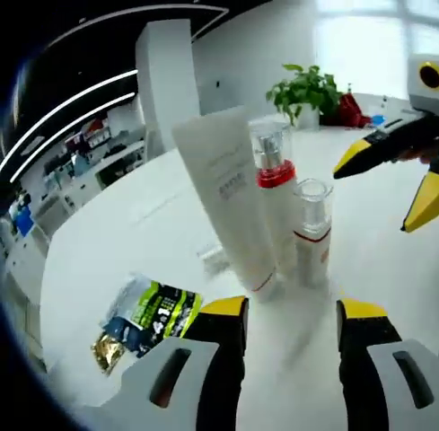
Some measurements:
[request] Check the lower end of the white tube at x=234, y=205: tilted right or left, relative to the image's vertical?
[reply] right
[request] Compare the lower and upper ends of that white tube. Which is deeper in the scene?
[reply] lower
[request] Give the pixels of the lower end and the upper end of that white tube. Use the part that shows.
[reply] x=267, y=296 and x=210, y=112
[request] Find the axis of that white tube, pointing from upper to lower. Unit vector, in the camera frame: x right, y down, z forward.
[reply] (0.32, 0.81, 0.49)
